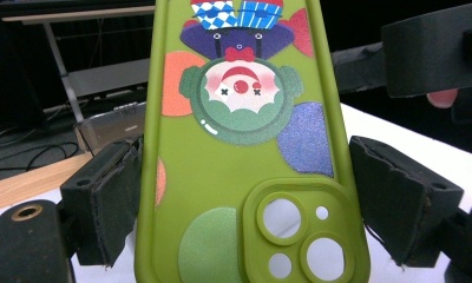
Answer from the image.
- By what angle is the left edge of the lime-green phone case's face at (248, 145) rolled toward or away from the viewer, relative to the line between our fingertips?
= toward by 1°
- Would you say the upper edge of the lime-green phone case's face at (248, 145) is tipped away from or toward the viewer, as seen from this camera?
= away
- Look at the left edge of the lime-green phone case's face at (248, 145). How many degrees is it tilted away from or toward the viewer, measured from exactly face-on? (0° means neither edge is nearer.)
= toward by 7°
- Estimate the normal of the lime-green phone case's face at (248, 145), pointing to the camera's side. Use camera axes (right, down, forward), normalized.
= (0.06, -0.34, -0.94)
